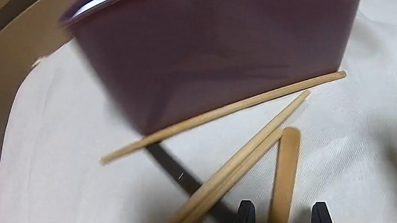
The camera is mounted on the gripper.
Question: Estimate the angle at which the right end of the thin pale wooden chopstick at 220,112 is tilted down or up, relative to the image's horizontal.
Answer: 20 degrees up

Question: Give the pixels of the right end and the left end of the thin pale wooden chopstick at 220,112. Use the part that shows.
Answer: 345,72 and 100,161

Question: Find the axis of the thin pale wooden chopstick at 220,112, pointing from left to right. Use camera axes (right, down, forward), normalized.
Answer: (0.94, -0.34, -0.01)

